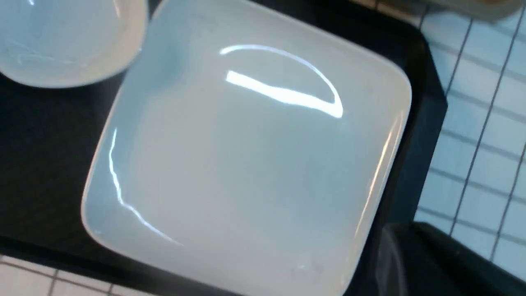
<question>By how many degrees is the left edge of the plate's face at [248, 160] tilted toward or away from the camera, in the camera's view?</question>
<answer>Toward by 2 deg</answer>
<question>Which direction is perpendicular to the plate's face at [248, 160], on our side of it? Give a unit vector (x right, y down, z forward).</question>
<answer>(0.08, -0.02, -1.00)</answer>
